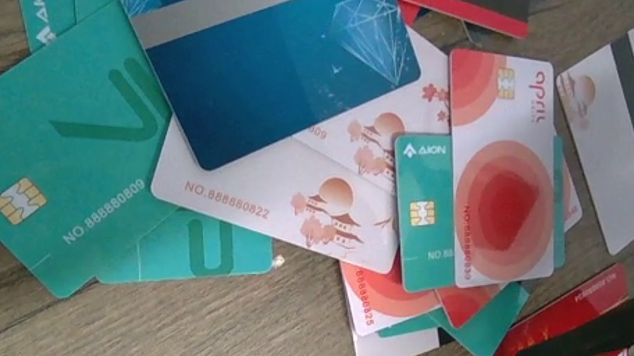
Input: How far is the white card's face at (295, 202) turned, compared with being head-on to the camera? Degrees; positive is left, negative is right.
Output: -22
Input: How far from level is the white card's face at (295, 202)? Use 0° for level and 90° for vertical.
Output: 1°.
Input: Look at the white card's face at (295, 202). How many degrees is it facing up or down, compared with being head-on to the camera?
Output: 0°.
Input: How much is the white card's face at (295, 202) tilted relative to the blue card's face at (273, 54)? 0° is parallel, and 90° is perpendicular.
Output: 3°.
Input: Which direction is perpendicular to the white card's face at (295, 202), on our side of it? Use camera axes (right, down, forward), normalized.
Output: x=0.41, y=-0.04, z=-0.91
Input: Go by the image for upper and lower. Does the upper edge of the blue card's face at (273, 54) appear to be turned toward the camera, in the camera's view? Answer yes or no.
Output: No.
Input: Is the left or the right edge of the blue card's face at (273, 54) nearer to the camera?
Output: Left.
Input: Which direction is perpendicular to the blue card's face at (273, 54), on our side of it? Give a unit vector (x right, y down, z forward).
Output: x=0.41, y=-0.09, z=-0.91
